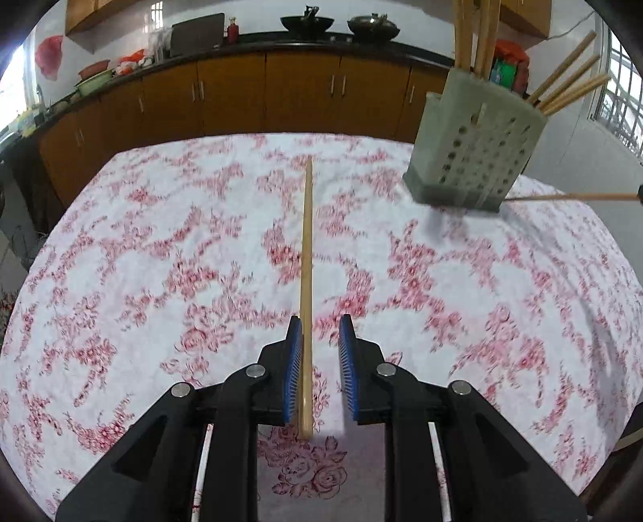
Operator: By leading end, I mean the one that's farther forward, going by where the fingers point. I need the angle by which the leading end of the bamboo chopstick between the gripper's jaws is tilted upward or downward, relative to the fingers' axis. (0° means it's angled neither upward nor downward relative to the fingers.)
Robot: Upward by 35 degrees
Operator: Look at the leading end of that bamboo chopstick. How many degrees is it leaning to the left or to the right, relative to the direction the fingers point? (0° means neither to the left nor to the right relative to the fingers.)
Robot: To the left by 1 degree
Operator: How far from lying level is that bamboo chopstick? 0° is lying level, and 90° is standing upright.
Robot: 0 degrees
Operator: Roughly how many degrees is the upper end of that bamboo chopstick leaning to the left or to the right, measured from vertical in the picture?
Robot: 0 degrees
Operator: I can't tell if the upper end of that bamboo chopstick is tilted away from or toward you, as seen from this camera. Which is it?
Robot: Away from me
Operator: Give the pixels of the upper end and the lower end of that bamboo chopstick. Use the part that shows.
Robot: x=309, y=156 and x=307, y=439
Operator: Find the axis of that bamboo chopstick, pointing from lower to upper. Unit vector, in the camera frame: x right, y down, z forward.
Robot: x=-0.03, y=-0.77, z=0.63
